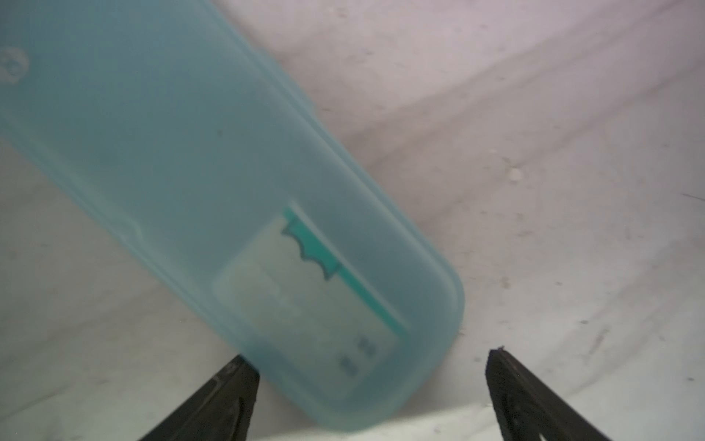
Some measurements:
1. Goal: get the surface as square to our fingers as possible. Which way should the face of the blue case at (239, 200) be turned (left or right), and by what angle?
turn it 9° left
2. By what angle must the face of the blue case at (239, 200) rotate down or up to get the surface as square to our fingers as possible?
turn it 25° down
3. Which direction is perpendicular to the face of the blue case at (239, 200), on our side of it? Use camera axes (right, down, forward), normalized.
x=0.10, y=0.04, z=-0.99
